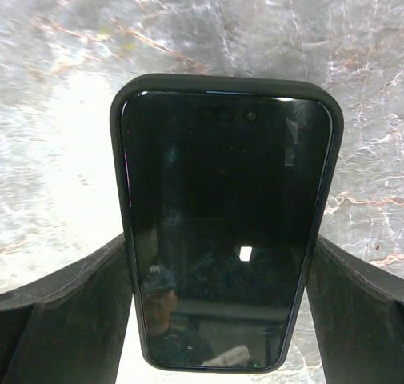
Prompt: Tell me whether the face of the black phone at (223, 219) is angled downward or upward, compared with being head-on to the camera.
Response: Downward

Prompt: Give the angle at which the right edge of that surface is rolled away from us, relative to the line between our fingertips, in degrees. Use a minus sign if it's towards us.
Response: 0

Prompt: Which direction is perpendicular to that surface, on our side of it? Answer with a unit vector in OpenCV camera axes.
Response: (-0.07, 0.45, -0.89)

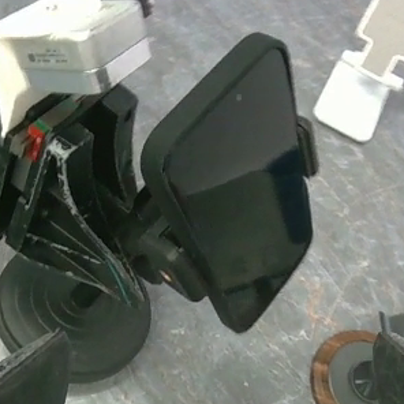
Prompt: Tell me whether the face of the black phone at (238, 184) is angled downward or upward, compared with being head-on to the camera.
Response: Downward

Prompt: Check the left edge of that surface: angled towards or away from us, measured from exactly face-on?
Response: Towards us

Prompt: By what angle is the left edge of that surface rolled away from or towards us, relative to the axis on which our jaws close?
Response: Towards us by 50°

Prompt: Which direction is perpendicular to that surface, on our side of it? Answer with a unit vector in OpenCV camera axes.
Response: (0.74, 0.36, -0.57)

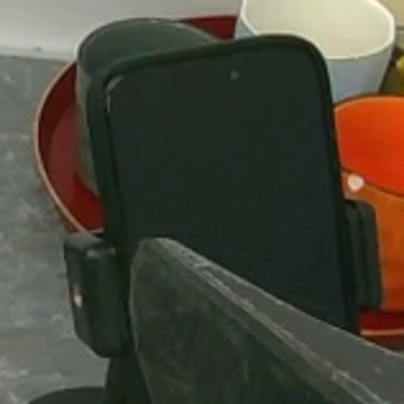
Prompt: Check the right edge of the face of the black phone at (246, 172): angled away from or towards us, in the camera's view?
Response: Away from us

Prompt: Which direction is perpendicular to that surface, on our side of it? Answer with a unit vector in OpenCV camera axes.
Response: (0.43, 0.14, -0.89)

